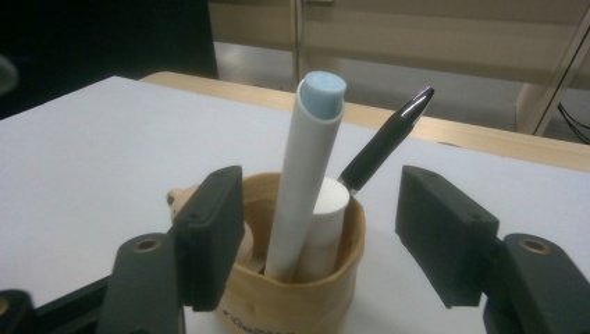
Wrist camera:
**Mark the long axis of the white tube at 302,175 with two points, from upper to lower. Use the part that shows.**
327,73 and 277,279

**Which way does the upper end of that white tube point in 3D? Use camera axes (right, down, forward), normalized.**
[0.16, -0.74, -0.66]

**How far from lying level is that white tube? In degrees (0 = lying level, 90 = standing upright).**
78 degrees

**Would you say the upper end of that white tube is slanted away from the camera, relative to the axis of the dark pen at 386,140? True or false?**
false

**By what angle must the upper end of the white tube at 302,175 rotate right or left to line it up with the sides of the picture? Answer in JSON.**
{"turn": "left", "degrees": 14}

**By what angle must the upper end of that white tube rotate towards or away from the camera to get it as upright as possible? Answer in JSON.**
{"turn": "away", "degrees": 5}

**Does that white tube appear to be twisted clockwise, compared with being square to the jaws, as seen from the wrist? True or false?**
true

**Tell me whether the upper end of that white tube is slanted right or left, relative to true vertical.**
right

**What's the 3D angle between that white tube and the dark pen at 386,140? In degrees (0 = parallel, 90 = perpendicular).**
31 degrees

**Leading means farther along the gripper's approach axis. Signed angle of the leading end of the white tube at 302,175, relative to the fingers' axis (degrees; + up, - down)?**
-65

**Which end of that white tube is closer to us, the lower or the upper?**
upper

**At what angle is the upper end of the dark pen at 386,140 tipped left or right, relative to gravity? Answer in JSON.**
{"direction": "right", "degrees": 34}

